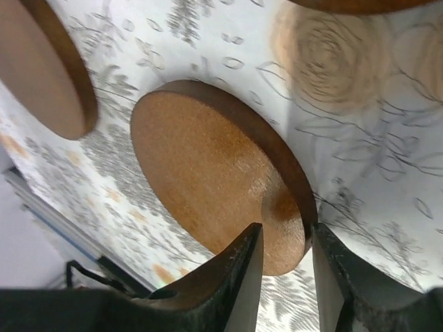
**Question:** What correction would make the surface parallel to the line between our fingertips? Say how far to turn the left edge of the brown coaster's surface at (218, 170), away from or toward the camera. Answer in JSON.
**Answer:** {"turn": "toward", "degrees": 33}

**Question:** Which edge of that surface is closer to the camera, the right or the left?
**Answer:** Right.

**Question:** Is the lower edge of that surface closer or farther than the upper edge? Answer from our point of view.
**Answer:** Farther.

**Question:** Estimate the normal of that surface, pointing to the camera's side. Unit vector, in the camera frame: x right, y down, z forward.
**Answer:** (-0.66, 0.52, -0.54)

